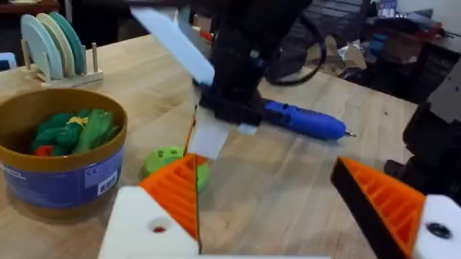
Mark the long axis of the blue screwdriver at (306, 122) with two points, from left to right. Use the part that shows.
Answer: (261, 109) and (355, 137)
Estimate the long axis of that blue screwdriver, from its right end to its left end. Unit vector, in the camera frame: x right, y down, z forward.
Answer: x=-0.95, y=-0.30, z=0.07
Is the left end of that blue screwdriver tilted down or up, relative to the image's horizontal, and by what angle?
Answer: Up by 17°.
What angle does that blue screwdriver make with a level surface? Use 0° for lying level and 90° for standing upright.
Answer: 0°.
